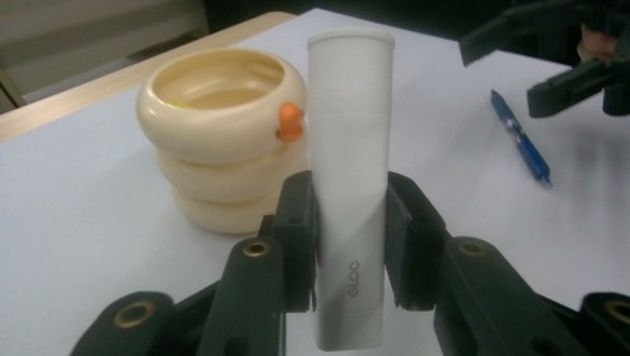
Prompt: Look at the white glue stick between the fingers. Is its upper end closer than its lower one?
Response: yes

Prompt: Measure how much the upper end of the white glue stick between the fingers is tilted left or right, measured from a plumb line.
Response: left by 10 degrees

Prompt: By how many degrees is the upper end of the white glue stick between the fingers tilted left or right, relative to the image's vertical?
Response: 0 degrees

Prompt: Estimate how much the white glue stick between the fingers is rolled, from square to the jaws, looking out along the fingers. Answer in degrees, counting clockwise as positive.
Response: -1

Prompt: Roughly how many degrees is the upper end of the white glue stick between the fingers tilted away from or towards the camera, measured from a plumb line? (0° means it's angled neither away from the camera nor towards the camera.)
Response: away from the camera by 36 degrees

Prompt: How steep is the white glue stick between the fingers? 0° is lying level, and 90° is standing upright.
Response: 53 degrees

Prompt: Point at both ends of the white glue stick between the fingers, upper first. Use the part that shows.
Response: (350, 29) and (353, 351)

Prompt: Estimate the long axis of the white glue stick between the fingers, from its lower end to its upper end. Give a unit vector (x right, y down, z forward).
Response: [-0.02, -0.99, -0.14]

